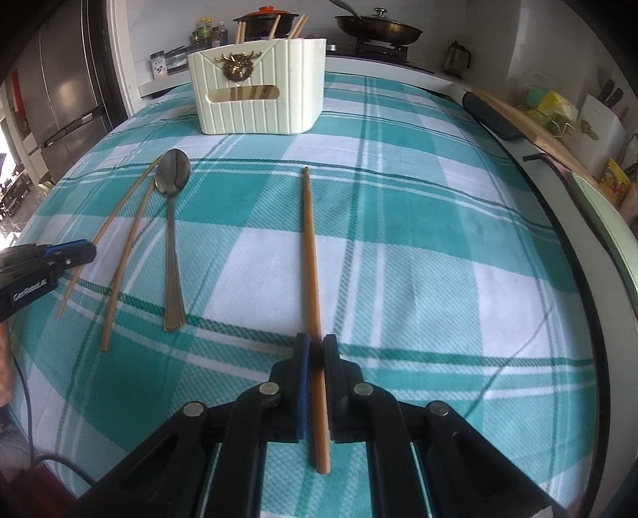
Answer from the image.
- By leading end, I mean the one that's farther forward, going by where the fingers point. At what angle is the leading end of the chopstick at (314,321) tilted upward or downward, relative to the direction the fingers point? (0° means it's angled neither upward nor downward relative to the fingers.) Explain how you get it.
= Ends: upper (305,166); lower (324,474)
Axis, lower to upper (right, down, forward): [-0.07, -0.79, 0.61]
Fingers: [-0.02, -0.19, 0.98]
Result: Up by 42°.
